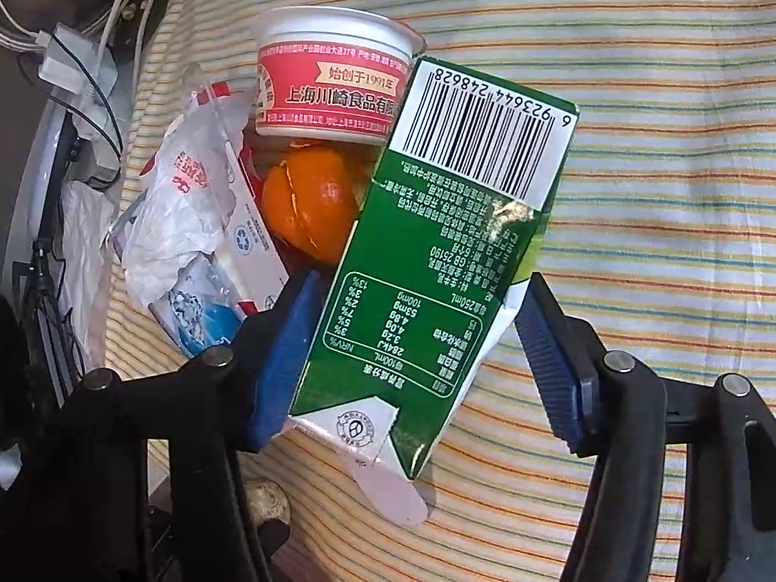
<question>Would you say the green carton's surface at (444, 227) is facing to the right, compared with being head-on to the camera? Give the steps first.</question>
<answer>Normal (right, down, forward): (-0.29, 0.20, -0.94)
Result: Nope.</answer>
